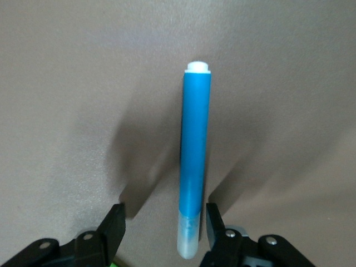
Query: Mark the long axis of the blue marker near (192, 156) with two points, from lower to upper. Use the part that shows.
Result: (186, 258) and (198, 61)
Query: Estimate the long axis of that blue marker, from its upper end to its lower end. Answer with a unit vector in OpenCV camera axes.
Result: x=-0.04, y=0.96, z=0.29
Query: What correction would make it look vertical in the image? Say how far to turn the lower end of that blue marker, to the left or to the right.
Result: turn it to the right by 3 degrees
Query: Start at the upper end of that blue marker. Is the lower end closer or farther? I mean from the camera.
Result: farther
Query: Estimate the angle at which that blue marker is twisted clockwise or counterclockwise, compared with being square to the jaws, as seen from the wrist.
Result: clockwise by 3 degrees
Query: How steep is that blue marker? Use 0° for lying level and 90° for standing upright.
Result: 3 degrees
